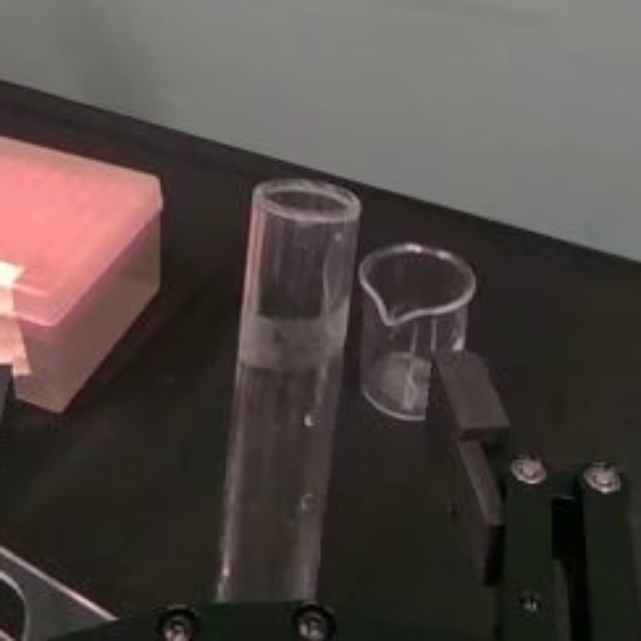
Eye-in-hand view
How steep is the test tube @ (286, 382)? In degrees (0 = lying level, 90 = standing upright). 74 degrees.
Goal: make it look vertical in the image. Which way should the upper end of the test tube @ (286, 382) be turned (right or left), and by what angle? Turn it 5 degrees left.
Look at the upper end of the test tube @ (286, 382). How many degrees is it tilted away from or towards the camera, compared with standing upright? 16 degrees away.
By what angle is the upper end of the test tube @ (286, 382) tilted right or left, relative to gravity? 4 degrees right.
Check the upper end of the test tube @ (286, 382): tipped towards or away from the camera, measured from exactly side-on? Towards.
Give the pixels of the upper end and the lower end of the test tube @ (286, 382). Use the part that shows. (304, 180) and (266, 607)
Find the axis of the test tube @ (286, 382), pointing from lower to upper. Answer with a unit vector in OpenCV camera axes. [0.10, -0.90, -0.43]
